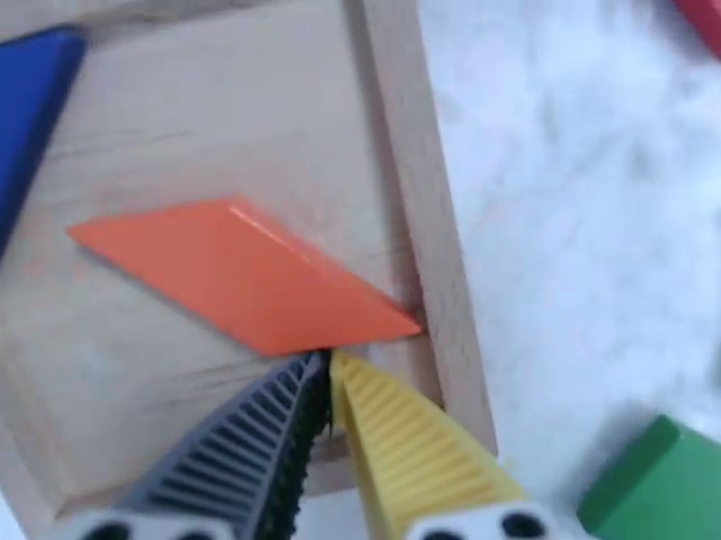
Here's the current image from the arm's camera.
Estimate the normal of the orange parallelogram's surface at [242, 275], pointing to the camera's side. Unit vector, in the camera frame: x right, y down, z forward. x=-0.04, y=0.31, z=-0.95
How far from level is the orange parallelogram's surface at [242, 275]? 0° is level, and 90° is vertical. 3°
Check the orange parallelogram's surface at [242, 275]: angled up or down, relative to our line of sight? down
